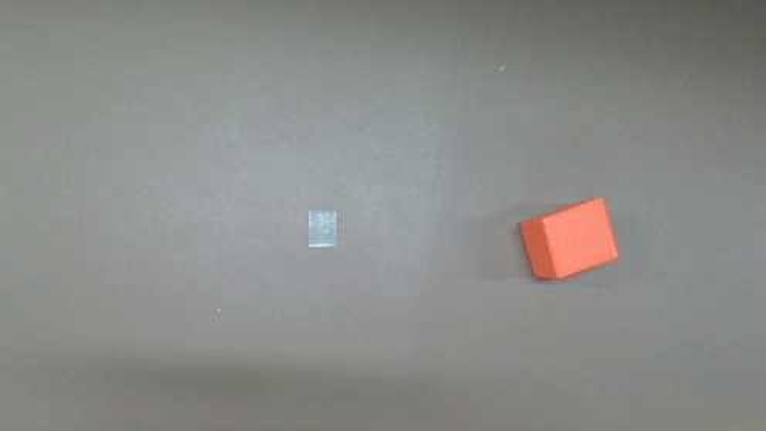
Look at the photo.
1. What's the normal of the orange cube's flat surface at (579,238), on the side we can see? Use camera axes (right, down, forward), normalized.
x=0.16, y=-0.04, z=-0.99
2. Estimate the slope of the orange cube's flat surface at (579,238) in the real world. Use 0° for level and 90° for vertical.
2 degrees
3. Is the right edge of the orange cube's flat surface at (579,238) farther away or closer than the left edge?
farther away
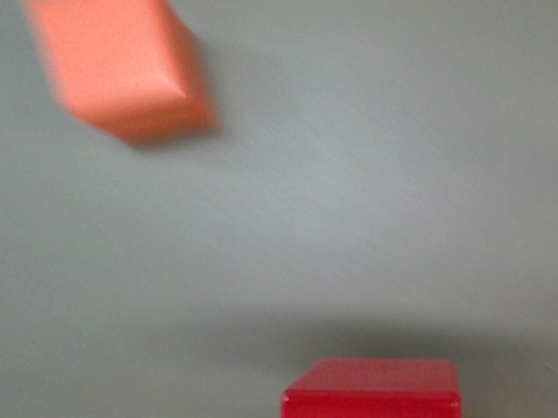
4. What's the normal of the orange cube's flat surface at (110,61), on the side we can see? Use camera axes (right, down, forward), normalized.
x=-0.16, y=-0.05, z=-0.99
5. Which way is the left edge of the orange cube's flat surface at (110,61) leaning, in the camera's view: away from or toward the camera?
away from the camera
